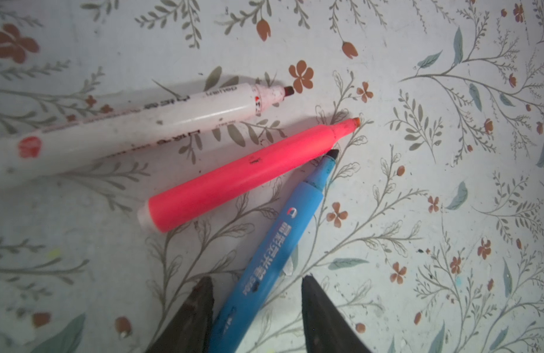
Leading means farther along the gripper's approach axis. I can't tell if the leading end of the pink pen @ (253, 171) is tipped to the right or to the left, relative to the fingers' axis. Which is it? To the right.
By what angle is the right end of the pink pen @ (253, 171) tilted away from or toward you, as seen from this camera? Away from me by 19 deg.
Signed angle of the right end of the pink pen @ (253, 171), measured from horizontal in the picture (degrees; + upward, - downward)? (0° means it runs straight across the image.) 26
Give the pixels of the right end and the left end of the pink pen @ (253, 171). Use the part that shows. (359, 119) and (141, 226)
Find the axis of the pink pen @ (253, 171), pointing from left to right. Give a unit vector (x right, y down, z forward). [0.85, -0.41, 0.32]
